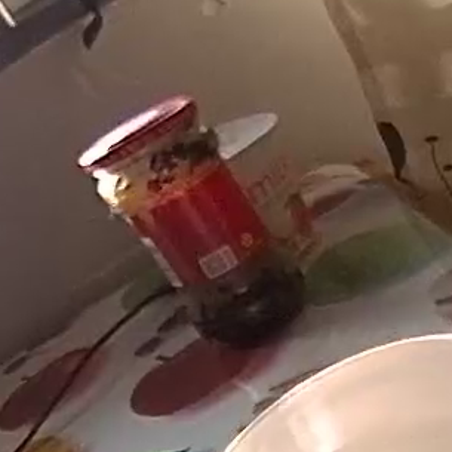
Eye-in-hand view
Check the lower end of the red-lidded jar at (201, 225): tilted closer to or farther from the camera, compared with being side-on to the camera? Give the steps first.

Ends: lower (274, 334); upper (126, 120)
Axis, upper to lower (right, down, forward): [0.52, 0.82, 0.26]
Result: Farther from the camera.

